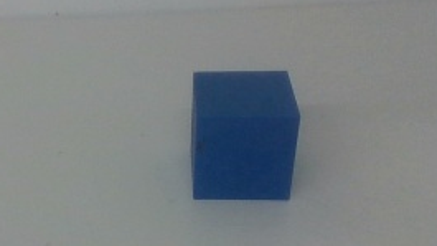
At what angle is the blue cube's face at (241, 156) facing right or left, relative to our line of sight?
4° right
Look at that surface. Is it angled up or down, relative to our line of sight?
down
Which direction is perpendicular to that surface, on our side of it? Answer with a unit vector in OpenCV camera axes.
[0.04, 0.54, -0.84]
